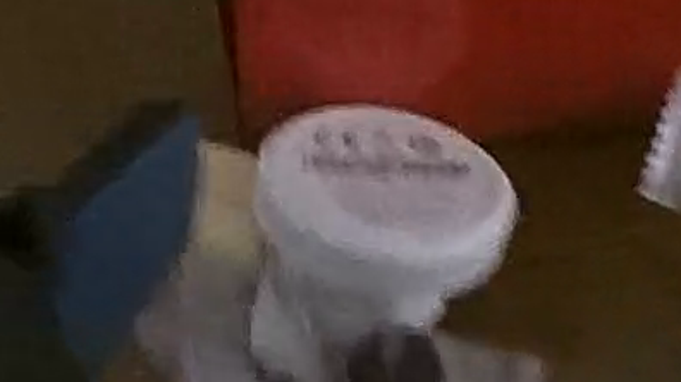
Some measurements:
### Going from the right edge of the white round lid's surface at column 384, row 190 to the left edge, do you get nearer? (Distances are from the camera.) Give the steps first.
Normal (right, down, forward): x=0.11, y=-0.73, z=-0.67
Result: Yes

